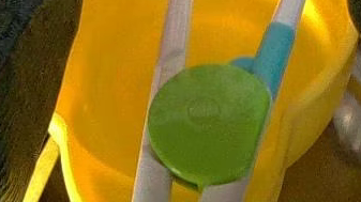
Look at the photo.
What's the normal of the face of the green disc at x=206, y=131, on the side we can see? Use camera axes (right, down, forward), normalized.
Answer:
[-0.09, -0.53, -0.84]
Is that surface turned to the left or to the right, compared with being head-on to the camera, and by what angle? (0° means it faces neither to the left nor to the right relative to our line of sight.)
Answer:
3° to the left
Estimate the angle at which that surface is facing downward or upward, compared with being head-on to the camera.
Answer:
29° upward
